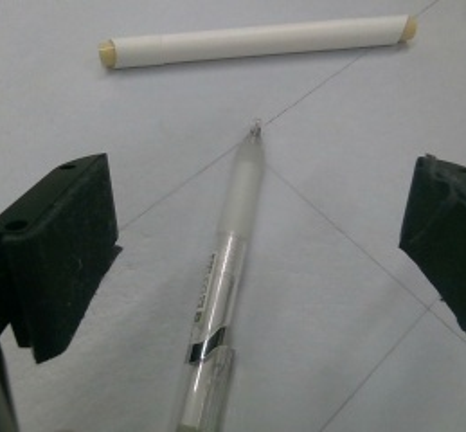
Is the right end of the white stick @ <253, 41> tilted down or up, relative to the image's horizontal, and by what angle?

4 degrees up

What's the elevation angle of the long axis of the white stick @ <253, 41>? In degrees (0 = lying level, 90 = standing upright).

0 degrees

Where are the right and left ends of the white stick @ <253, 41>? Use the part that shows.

<415, 30> and <99, 54>

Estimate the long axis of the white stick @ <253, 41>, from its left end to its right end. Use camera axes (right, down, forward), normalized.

[0.99, -0.10, 0.04]

